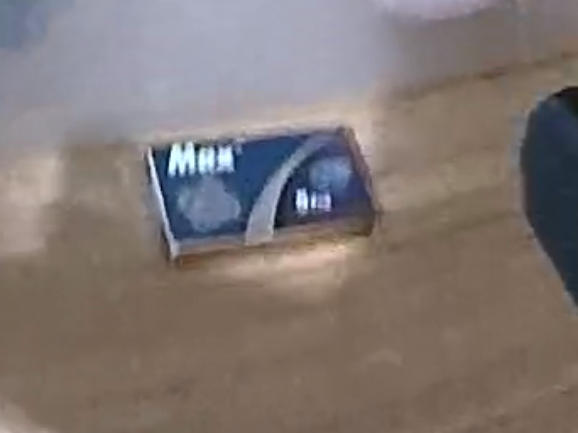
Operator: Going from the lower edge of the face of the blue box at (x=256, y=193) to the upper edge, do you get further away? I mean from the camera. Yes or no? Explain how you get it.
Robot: Normal (right, down, forward): (0.26, -0.47, -0.84)
Result: yes
